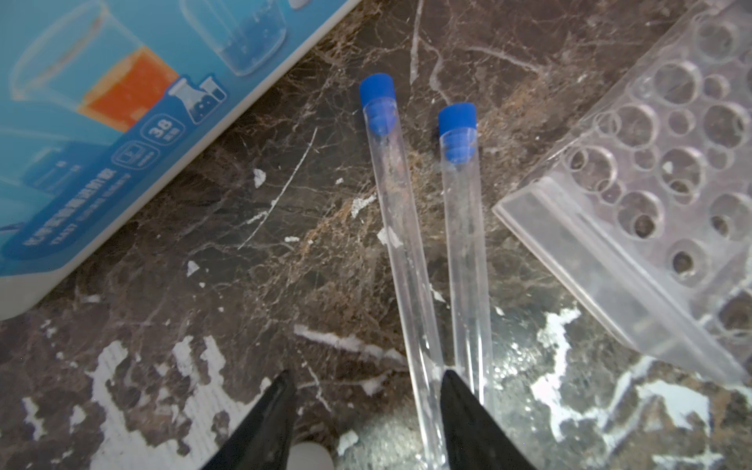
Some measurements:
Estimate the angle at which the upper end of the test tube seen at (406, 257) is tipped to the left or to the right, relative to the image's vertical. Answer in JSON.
{"direction": "left", "degrees": 10}

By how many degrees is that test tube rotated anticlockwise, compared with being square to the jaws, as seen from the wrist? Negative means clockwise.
11

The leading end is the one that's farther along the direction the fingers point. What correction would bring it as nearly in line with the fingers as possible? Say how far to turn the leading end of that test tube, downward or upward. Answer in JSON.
{"turn": "down", "degrees": 61}

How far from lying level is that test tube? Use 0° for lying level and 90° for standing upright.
3 deg

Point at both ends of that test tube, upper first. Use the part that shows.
(375, 74) and (442, 469)

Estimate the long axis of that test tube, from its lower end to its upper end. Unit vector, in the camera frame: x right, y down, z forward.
x=-0.18, y=-0.98, z=0.03

